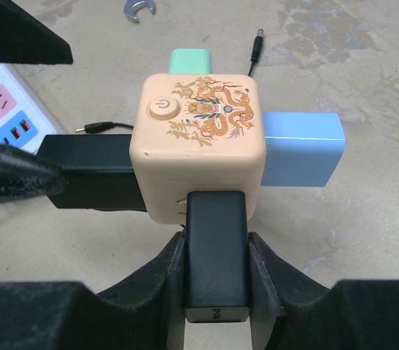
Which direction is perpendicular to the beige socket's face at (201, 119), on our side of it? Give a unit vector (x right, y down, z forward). (-0.04, -0.57, -0.82)
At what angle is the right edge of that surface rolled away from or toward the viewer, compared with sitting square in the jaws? 1 degree away
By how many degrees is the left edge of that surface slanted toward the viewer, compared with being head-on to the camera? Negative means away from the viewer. -2
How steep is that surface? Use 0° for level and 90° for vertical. 18 degrees
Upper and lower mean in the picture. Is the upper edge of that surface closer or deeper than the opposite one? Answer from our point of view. deeper
